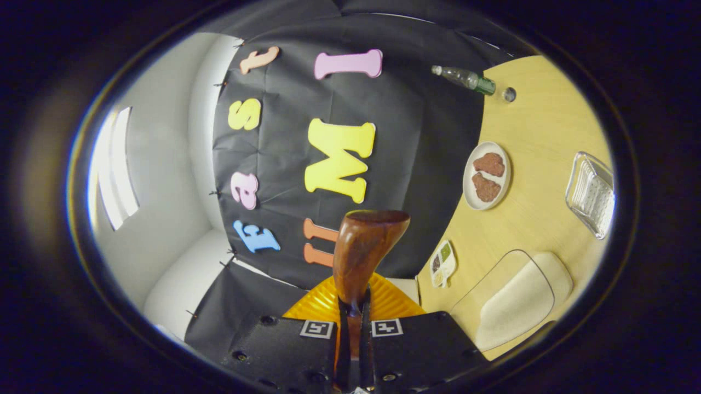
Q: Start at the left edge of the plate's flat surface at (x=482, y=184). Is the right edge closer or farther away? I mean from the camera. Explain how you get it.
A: Normal (right, down, forward): x=-0.99, y=-0.14, z=0.08
Result: Closer
